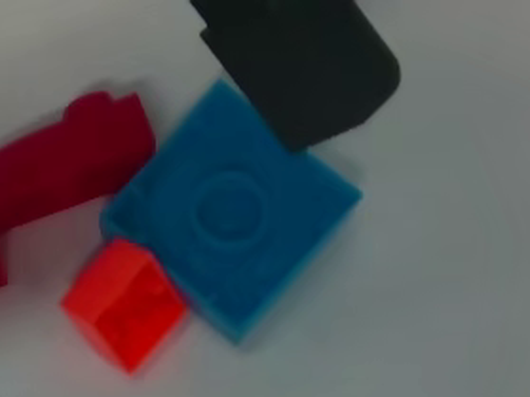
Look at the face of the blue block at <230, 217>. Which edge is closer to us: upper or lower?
the lower edge
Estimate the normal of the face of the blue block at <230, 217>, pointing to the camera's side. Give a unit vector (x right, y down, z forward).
(0.13, -0.33, -0.94)
